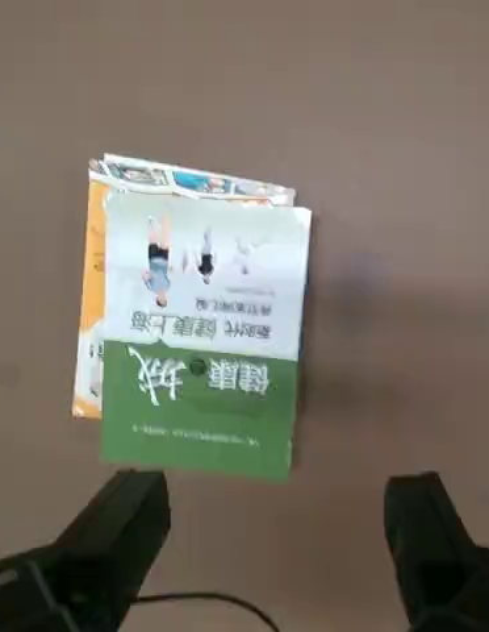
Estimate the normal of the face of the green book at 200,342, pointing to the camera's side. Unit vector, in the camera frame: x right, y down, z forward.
[-0.18, 0.14, -0.97]
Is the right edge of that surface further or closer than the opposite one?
Closer
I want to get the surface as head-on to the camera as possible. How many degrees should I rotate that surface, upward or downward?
Turn it 11 degrees upward
